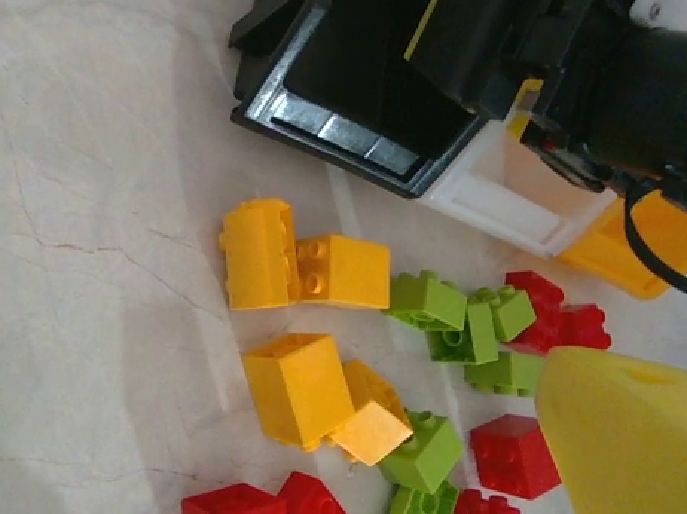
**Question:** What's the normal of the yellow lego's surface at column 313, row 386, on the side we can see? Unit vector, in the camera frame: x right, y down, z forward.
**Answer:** x=0.63, y=-0.10, z=-0.77

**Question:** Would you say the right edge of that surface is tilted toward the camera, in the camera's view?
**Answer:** no

